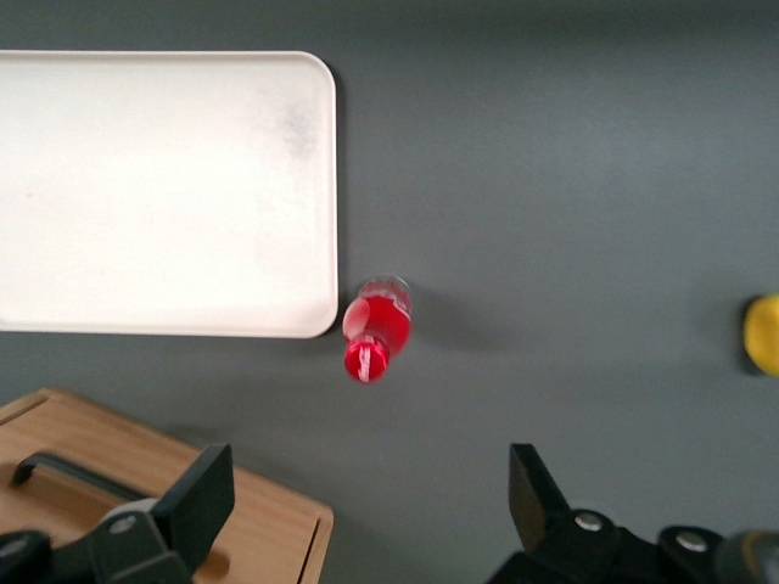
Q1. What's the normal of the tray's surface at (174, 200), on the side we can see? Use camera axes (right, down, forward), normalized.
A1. (-0.04, 0.17, -0.99)

